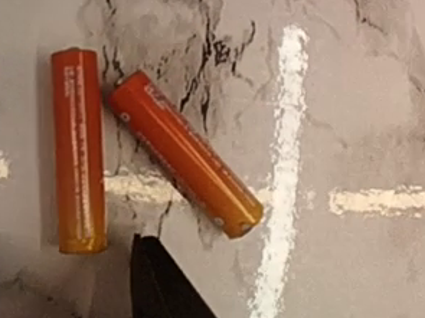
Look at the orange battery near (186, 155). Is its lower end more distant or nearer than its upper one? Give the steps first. Ends: lower (252, 227); upper (120, 83)
Axis, upper to lower (right, down, forward): [0.66, 0.72, 0.22]
Result: more distant
